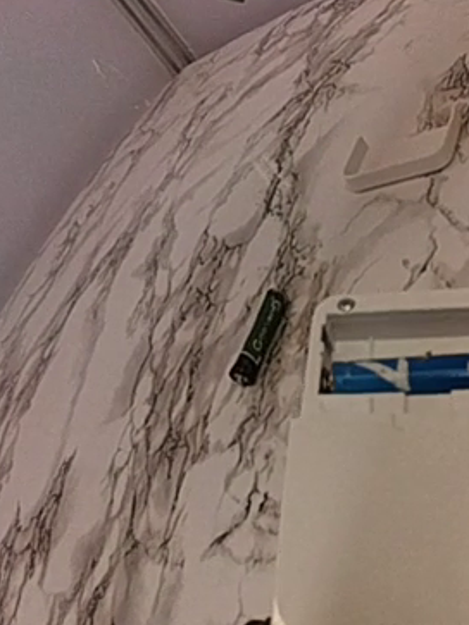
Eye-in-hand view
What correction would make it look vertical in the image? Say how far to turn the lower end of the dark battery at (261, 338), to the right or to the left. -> turn it right by 24°
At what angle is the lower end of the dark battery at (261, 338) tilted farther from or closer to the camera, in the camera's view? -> closer by 26°
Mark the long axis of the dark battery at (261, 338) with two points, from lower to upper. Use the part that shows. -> (241, 384) and (282, 293)
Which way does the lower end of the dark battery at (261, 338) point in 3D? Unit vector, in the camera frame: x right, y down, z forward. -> (-0.40, 0.80, -0.45)
